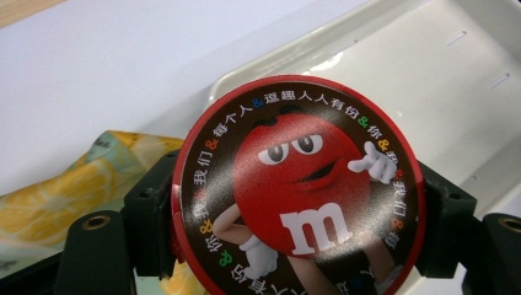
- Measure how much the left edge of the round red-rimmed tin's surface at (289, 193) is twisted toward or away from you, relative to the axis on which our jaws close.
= toward me by 3 deg
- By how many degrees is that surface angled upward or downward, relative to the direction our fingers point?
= upward by 30 deg
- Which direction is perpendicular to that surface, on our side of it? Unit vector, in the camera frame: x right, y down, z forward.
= [0.06, -0.22, -0.97]
